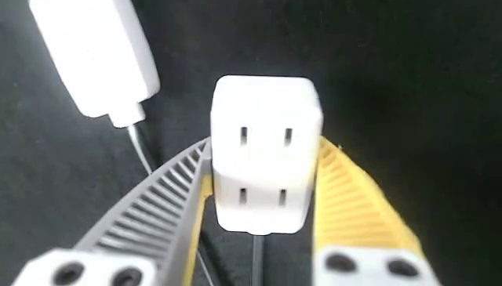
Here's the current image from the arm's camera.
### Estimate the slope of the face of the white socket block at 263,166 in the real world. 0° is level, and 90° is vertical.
23 degrees

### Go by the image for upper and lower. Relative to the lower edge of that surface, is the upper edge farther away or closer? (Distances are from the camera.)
Closer

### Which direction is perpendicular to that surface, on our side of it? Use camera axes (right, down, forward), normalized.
x=-0.03, y=0.59, z=-0.81

